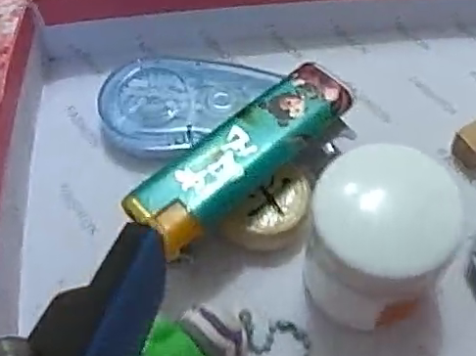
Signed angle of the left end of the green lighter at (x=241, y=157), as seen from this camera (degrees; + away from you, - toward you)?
-23
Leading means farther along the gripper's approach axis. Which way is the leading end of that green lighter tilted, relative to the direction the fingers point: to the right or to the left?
to the right
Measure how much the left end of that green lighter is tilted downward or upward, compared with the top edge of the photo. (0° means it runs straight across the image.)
38 degrees downward
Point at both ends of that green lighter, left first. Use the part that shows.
(x=141, y=235) and (x=341, y=78)
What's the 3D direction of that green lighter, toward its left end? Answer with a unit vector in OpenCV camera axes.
x=-0.73, y=0.59, z=-0.34
